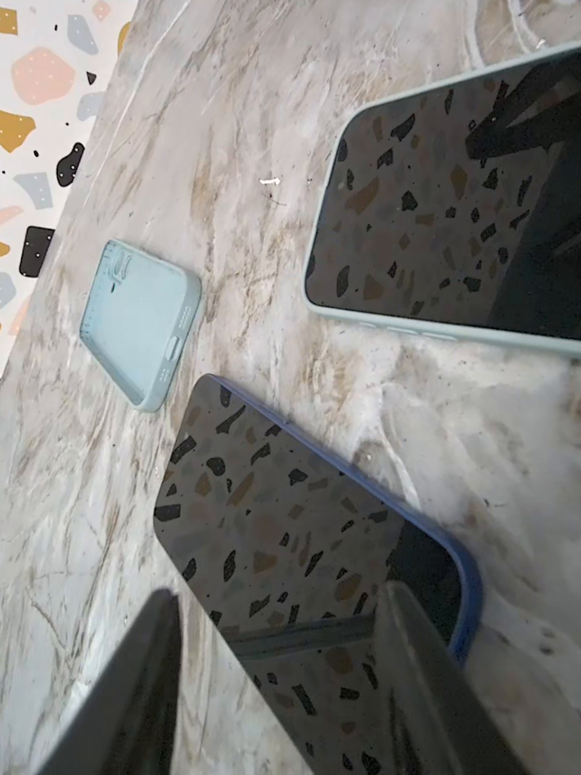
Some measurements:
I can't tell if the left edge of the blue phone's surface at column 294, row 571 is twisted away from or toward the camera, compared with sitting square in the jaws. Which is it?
away from the camera
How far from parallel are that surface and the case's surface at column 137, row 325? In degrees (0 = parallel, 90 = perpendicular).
2°
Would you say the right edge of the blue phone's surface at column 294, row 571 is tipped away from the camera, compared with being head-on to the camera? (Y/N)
N
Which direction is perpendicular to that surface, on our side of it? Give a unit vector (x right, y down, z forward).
(-0.75, -0.19, -0.64)
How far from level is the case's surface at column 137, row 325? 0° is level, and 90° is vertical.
2°
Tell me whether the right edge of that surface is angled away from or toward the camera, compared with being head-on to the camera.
toward the camera
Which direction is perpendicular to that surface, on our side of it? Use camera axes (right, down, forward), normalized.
(-0.76, -0.16, -0.63)
